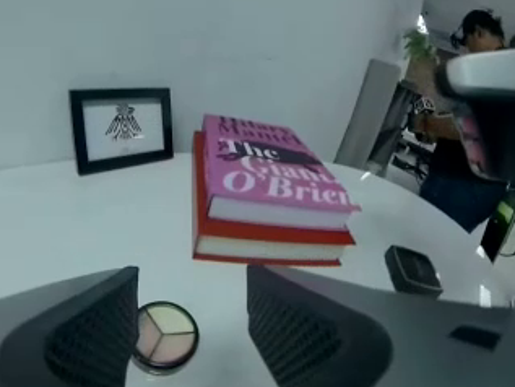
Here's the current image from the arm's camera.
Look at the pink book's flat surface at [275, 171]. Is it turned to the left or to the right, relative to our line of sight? Right
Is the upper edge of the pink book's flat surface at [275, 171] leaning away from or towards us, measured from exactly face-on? Away
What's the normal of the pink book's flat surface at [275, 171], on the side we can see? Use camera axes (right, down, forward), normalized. (0.29, -0.80, -0.53)
